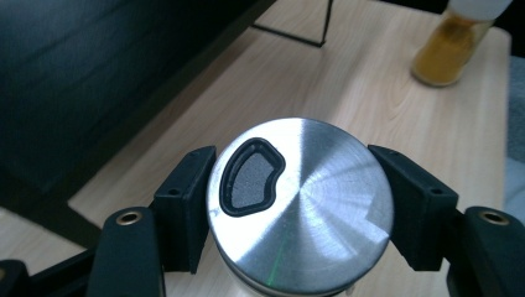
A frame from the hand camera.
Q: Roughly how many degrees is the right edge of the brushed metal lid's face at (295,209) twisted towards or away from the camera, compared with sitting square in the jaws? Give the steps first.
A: Normal (right, down, forward): (0.00, -0.55, -0.83)
Line between the fingertips: (1.00, 0.01, 0.00)
Result: 0 deg
